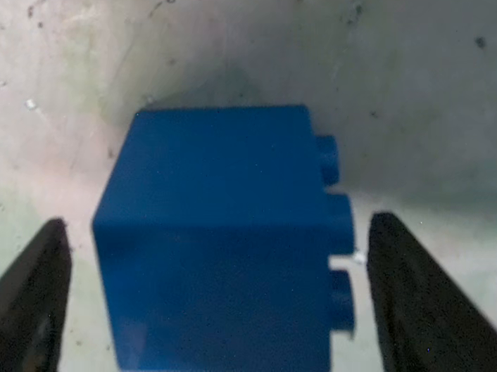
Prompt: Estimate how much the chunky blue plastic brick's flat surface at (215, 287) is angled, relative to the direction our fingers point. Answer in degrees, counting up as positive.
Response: 15

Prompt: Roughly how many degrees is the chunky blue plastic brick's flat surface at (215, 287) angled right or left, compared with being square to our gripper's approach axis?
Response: left by 6°

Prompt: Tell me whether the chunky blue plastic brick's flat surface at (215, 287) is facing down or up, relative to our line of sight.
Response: down

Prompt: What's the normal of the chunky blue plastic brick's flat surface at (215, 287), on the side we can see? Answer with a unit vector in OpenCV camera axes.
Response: x=-0.03, y=0.57, z=-0.82

